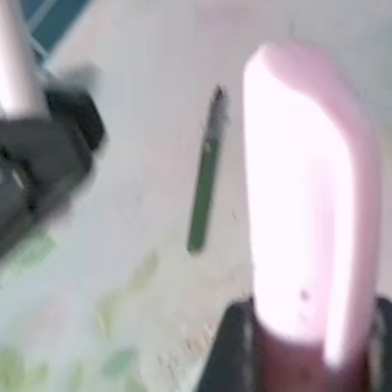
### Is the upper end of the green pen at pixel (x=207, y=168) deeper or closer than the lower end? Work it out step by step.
Ends: upper (x=220, y=86); lower (x=194, y=254)
Axis, lower to upper (right, down, forward): [0.15, -0.88, 0.45]
Result: Deeper.

